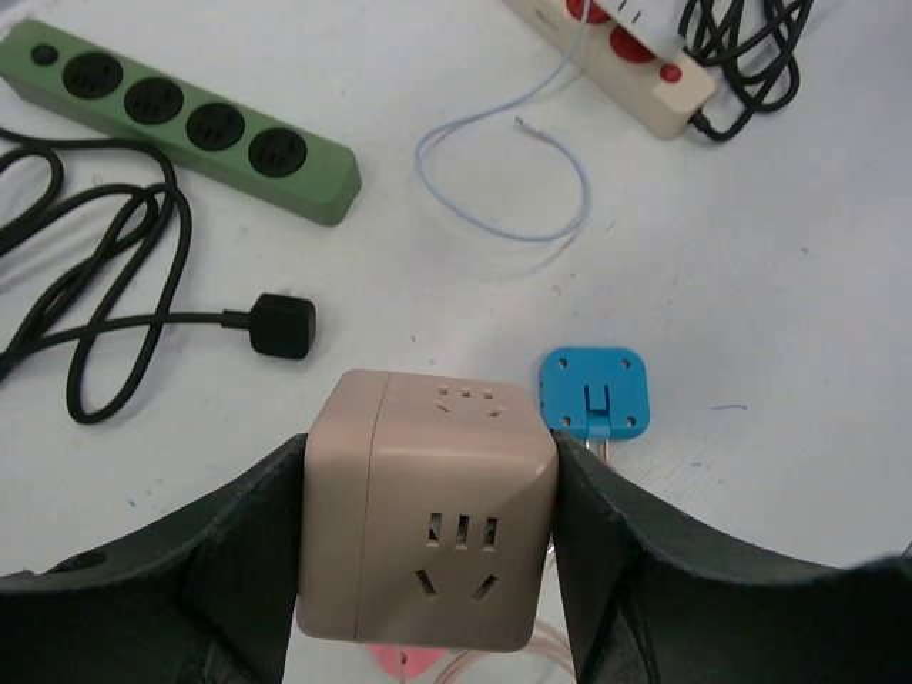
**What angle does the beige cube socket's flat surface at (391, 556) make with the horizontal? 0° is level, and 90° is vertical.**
27°

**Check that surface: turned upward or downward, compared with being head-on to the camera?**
downward

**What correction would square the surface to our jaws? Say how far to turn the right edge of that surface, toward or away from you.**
turn it 1° toward me

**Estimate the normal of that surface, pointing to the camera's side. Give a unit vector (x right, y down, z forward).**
(0.02, 0.17, -0.99)

